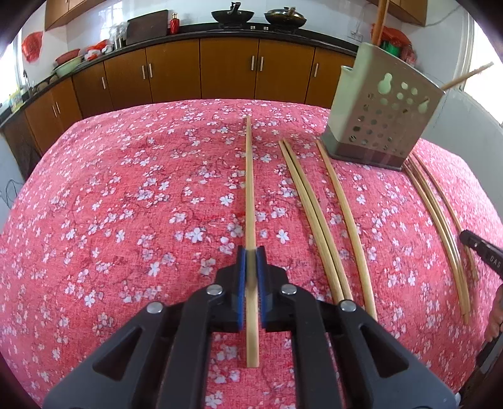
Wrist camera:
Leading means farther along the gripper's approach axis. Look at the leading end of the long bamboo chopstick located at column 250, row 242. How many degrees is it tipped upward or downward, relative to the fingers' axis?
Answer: 36° up
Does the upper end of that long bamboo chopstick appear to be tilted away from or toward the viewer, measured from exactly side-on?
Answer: Away
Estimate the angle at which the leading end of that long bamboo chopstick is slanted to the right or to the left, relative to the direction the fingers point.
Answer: 1° left
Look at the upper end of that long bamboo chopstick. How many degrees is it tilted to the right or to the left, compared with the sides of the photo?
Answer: 1° left
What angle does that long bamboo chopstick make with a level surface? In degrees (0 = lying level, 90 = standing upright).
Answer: 1°
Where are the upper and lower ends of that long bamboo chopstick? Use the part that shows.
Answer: column 248, row 115 and column 252, row 367
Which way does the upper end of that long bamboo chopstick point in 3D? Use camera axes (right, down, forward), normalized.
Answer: [-0.02, -0.77, 0.63]
